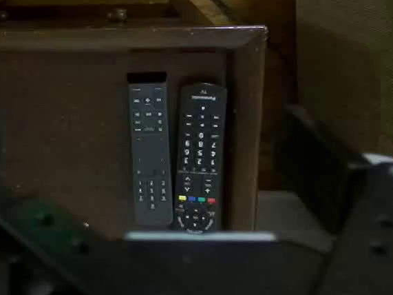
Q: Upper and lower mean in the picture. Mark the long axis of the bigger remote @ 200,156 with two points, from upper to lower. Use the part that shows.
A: 202,83 and 198,233
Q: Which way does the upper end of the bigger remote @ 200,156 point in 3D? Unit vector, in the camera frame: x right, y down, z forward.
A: x=0.04, y=-0.92, z=-0.38
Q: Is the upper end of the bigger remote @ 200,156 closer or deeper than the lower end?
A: closer
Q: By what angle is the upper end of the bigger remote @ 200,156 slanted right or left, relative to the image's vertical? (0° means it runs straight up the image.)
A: 1 deg right
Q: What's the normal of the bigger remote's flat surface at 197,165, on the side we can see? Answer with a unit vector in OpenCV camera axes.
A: x=0.06, y=0.38, z=-0.92
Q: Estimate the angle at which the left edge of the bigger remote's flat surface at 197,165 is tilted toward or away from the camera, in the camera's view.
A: 4 deg toward the camera
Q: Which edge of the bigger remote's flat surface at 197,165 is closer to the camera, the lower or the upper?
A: the upper edge
